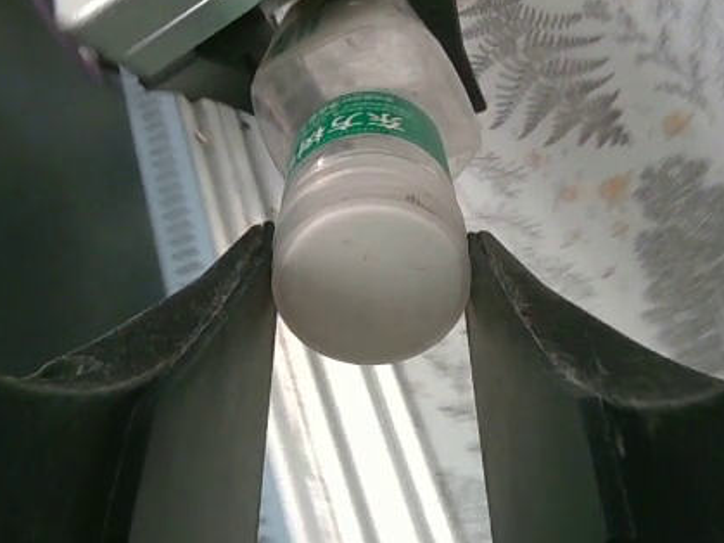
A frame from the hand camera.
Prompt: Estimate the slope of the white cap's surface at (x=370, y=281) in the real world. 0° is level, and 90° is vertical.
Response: 43 degrees

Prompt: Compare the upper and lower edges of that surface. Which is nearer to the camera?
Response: upper

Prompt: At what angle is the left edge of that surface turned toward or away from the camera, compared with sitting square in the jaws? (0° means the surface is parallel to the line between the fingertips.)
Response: toward by 3 degrees

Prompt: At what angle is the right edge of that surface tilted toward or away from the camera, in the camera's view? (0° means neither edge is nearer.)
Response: away by 2 degrees

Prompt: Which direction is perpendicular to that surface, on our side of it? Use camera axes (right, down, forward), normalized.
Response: (0.02, 0.45, -0.89)

